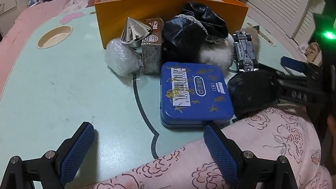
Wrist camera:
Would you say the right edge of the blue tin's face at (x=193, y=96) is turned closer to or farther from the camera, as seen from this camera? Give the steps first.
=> Normal (right, down, forward): (0.12, -0.55, -0.82)
Result: farther
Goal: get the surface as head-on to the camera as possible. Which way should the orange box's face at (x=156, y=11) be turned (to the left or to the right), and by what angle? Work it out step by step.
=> Normal (right, down, forward): (0.29, 0.83, -0.48)
Result: turn it 16° left
